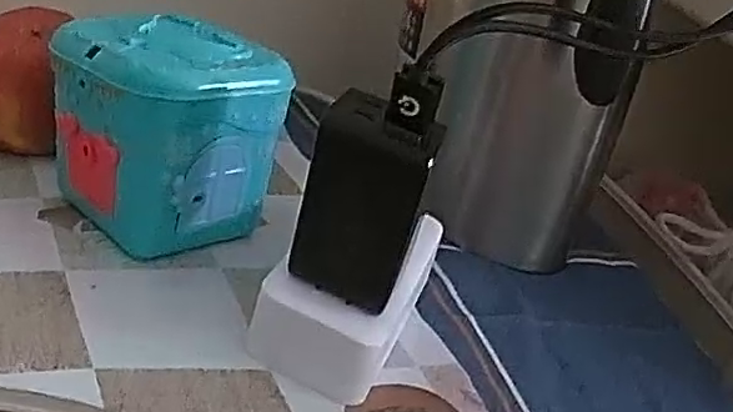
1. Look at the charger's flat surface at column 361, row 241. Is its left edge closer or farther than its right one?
farther
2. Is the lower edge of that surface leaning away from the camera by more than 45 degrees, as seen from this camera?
no
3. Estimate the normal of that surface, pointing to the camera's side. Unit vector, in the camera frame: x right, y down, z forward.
(-0.23, 0.40, -0.89)
